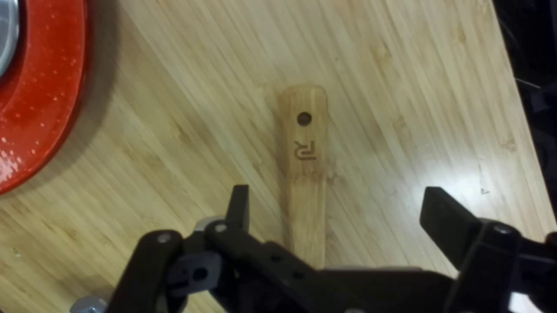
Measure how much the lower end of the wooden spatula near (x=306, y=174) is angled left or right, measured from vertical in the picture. 1 degree right
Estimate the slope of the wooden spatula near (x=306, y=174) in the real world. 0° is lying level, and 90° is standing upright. 2 degrees
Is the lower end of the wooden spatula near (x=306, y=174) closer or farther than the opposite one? Farther
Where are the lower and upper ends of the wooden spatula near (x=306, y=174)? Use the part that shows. (x=307, y=267) and (x=305, y=84)
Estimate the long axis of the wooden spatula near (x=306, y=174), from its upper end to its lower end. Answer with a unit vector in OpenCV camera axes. (0.05, 0.89, 0.44)
